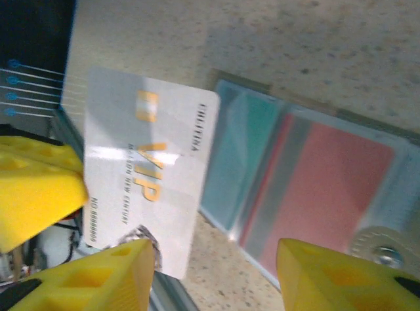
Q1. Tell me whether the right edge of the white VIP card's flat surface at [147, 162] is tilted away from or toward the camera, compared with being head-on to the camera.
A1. toward

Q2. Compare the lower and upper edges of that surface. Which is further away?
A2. lower

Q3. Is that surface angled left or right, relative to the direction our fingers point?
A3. left

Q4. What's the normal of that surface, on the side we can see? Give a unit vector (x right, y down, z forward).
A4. (-0.33, 0.20, -0.92)

